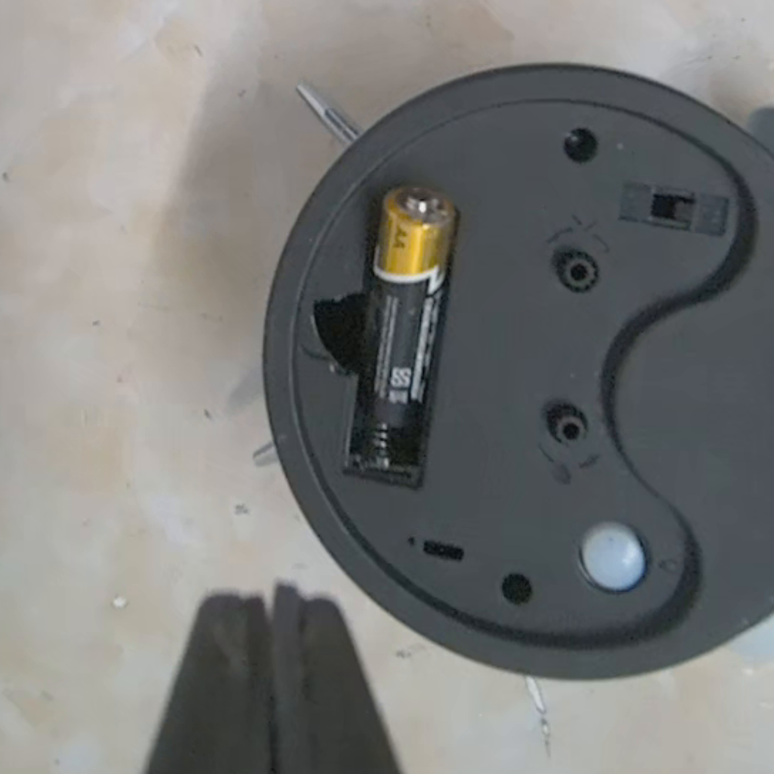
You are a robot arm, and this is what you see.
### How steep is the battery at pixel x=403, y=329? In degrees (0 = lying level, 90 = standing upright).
6°

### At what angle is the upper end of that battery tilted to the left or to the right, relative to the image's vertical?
right by 7°

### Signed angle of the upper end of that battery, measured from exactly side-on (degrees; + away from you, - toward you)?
-24

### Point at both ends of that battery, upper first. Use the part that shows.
x=421, y=187 and x=384, y=481

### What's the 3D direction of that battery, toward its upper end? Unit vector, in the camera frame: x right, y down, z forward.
x=0.14, y=-0.88, z=-0.45

